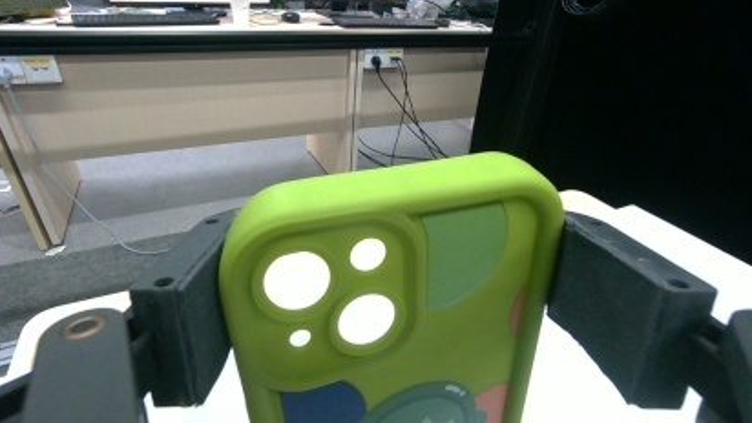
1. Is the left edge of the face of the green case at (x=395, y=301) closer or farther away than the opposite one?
Closer.
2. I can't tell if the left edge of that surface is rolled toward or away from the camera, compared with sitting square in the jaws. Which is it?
Toward.
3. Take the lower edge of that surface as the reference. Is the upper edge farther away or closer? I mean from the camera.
Closer.
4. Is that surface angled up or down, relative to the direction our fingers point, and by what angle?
1 degree down.
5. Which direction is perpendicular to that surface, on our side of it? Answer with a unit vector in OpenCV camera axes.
(0.24, 0.35, -0.91)
